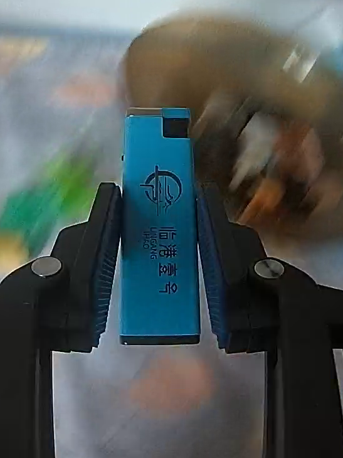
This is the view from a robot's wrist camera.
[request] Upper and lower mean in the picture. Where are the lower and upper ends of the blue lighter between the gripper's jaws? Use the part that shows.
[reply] (x=160, y=345) and (x=161, y=108)
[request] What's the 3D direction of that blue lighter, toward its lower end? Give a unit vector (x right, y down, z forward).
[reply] (0.01, 0.93, -0.36)
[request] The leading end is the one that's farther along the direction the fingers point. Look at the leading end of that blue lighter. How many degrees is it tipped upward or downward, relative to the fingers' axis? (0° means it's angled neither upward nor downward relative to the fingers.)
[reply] 34° upward
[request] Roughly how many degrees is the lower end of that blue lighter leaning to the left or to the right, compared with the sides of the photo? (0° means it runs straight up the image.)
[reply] 0°
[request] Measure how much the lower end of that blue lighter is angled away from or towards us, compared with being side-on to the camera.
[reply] 24° towards us
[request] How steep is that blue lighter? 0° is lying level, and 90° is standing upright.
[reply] 9°
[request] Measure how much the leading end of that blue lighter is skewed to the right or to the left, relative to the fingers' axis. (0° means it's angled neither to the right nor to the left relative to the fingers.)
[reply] 1° to the right
